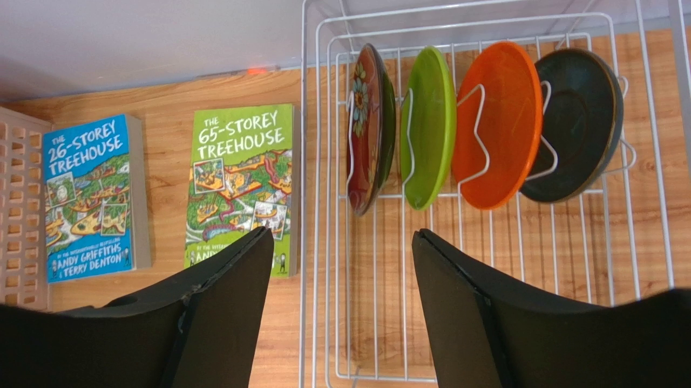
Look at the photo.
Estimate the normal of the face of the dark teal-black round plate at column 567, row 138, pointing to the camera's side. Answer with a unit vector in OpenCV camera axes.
(-0.94, -0.08, -0.33)
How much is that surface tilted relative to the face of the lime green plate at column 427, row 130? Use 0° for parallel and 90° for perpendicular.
12 degrees.
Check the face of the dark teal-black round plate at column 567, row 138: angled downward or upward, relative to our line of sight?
Up.
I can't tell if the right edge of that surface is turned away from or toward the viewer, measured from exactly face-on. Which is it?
Toward.
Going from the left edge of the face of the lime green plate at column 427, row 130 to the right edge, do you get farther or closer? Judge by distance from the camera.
Closer.
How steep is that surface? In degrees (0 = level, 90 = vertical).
74 degrees.
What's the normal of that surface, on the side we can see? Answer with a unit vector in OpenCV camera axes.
(-0.99, -0.02, -0.14)
